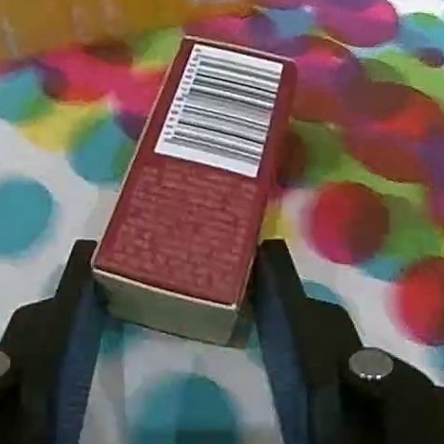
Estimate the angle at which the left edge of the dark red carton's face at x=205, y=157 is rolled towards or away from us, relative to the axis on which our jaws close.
1 degree towards us
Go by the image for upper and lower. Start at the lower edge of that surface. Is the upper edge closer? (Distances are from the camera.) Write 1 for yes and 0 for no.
0
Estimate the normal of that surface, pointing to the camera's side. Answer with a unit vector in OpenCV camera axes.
(0.08, -0.45, -0.89)
